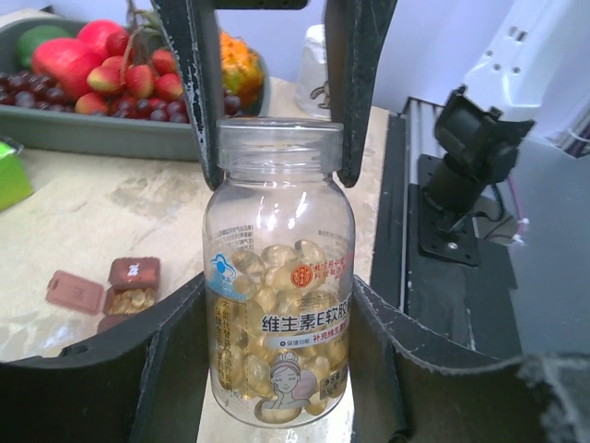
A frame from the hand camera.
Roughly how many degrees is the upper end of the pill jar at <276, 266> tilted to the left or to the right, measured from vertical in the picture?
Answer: 1 degree right.
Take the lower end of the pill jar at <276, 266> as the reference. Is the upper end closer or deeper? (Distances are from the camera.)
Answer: Closer.
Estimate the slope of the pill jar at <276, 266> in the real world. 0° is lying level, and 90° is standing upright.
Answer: 48 degrees.
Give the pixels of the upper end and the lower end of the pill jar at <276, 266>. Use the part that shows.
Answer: <279, 118> and <272, 427>
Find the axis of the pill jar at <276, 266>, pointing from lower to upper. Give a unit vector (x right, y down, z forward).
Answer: x=0.03, y=-1.00, z=-0.08
